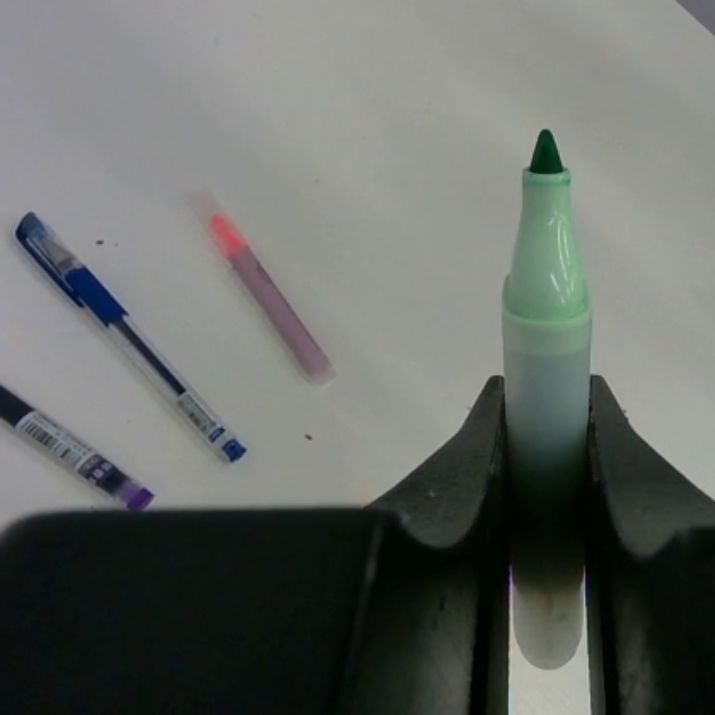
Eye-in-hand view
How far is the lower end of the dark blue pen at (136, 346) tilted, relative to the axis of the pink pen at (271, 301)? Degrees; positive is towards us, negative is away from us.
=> -2
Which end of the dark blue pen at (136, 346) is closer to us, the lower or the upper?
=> lower
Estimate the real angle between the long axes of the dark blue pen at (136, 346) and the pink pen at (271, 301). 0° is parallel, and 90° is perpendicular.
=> 8 degrees
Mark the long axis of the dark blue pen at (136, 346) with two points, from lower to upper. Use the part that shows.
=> (237, 459) and (20, 217)
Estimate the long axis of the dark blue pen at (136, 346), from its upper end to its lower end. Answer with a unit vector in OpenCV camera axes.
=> [0.65, 0.73, -0.19]
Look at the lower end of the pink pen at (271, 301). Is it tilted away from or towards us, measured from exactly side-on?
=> towards
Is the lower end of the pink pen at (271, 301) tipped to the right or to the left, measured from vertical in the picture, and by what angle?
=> right by 35 degrees
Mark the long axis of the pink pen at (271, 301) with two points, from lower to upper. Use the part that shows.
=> (328, 381) and (212, 215)
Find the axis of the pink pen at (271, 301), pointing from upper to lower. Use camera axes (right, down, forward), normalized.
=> [0.55, 0.80, -0.25]
